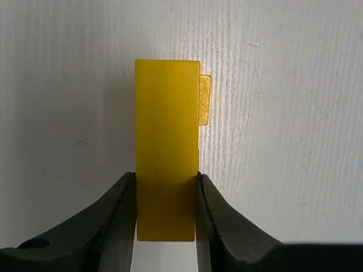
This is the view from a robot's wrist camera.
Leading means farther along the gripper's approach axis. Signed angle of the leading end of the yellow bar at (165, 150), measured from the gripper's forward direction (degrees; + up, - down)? 49
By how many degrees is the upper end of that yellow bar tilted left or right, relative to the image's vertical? 0 deg
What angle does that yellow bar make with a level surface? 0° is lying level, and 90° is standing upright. 1 deg
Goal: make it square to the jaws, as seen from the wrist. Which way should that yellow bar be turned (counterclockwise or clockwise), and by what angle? turn it 1 deg counterclockwise
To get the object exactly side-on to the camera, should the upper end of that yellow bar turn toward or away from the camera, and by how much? turn it 12 deg away from the camera
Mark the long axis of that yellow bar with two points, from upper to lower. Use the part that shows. (166, 60) and (165, 241)
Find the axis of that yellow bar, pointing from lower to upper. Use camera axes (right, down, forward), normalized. (0.02, -0.99, -0.16)
